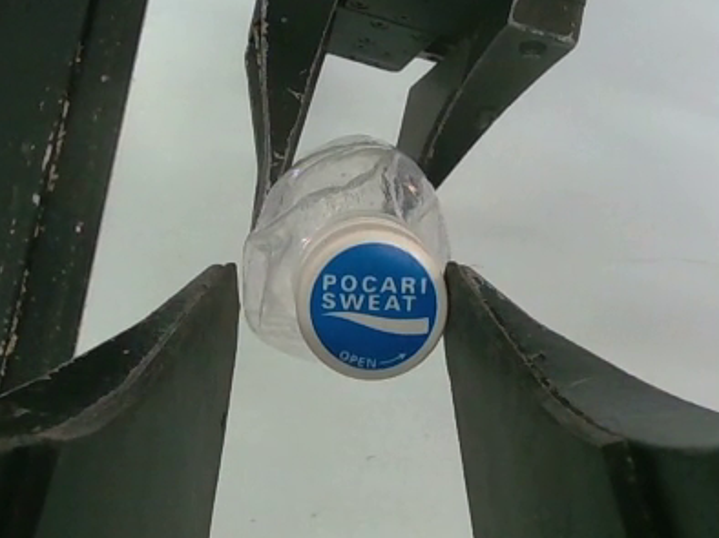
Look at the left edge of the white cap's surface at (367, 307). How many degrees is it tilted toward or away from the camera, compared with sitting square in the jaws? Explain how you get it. Normal (right, down, forward): [0.02, 0.22, -0.98]
Line between the fingertips: [1.00, -0.01, 0.01]
Result: 0°
